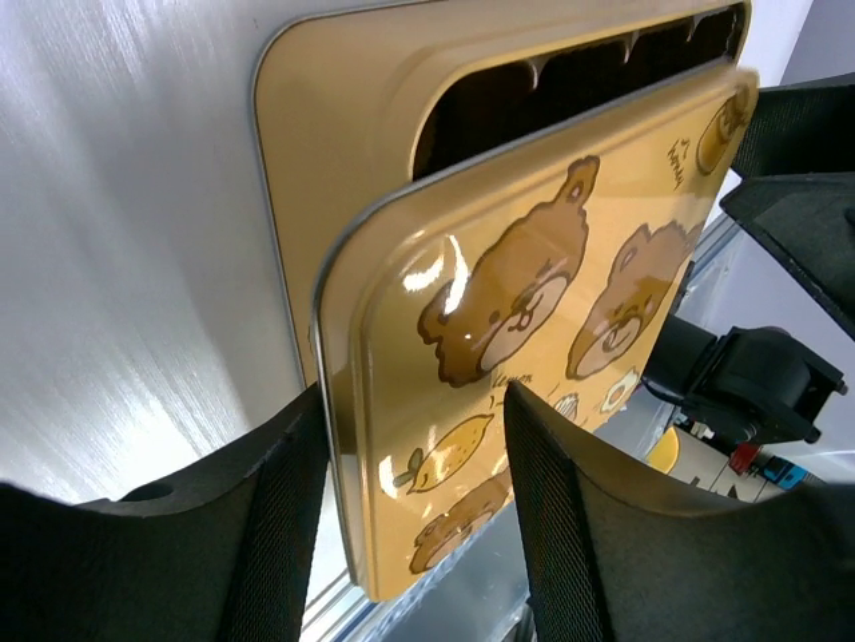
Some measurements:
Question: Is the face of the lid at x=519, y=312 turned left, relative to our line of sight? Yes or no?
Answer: no

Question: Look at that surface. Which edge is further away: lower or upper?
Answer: the lower edge

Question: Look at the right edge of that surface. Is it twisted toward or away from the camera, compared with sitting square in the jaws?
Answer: away from the camera

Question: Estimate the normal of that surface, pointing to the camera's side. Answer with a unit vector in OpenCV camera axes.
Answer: x=0.66, y=0.49, z=-0.57

